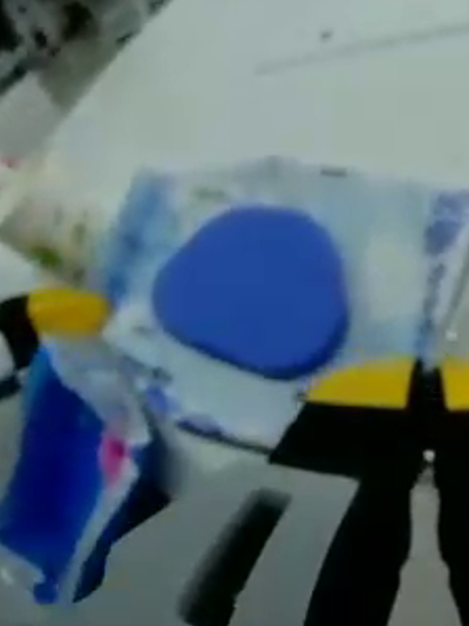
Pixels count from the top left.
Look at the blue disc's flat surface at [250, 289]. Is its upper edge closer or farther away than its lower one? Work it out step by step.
Normal (right, down, forward): x=-0.61, y=-0.38, z=-0.69
Result: farther away

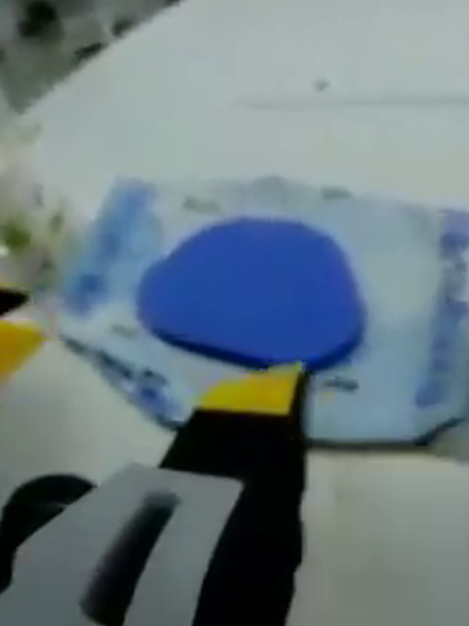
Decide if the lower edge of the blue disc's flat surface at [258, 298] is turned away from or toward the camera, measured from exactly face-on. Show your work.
Normal (right, down, forward): x=-0.40, y=-0.51, z=-0.76
Result: toward

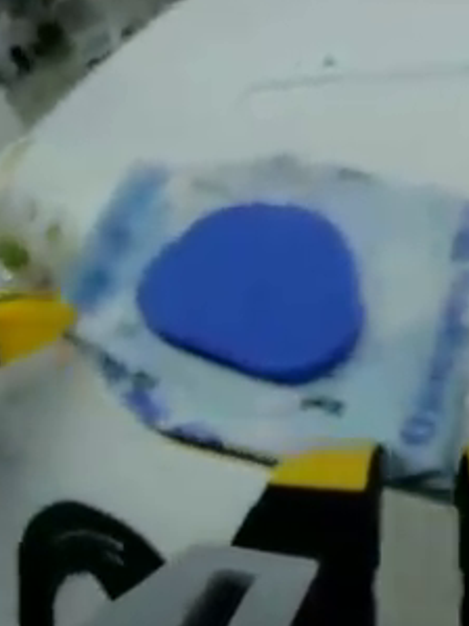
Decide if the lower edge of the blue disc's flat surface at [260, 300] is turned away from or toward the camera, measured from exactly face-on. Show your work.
Normal (right, down, forward): x=-0.49, y=-0.47, z=-0.73
Result: toward

